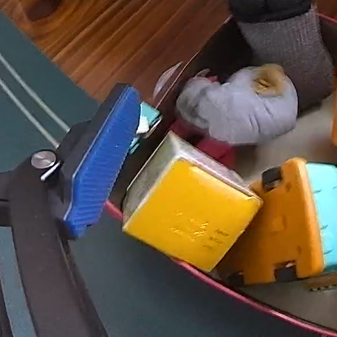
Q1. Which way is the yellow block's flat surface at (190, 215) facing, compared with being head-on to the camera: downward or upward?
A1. Downward.

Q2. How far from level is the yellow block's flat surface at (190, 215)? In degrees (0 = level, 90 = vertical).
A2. 39 degrees.

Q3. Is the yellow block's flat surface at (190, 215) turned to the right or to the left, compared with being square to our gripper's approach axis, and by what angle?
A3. 14 degrees to the right.

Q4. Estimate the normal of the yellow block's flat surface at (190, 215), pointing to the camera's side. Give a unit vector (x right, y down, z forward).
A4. [0.04, 0.33, -0.94]

